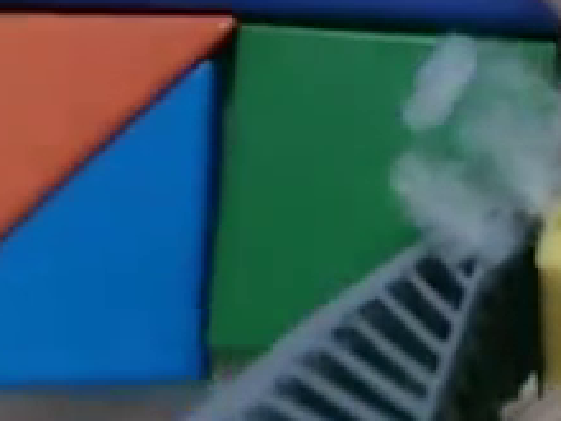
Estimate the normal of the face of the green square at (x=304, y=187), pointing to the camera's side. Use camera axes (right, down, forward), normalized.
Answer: x=-0.19, y=-0.05, z=-0.98
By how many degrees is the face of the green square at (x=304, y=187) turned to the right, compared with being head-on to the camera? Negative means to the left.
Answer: -10
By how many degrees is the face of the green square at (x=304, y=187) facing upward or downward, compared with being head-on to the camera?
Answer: Up by 4°.
